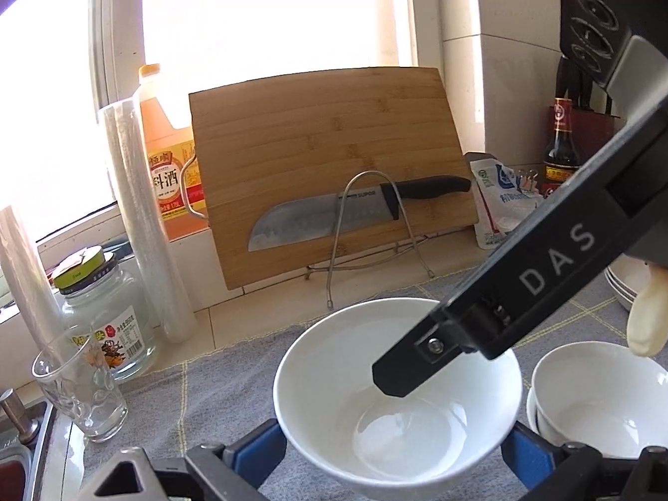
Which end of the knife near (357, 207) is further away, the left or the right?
Right
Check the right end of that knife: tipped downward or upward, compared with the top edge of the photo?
Up
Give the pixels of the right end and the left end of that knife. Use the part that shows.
(471, 180) and (245, 242)
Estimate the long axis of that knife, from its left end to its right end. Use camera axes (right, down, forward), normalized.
x=0.93, y=-0.29, z=0.21
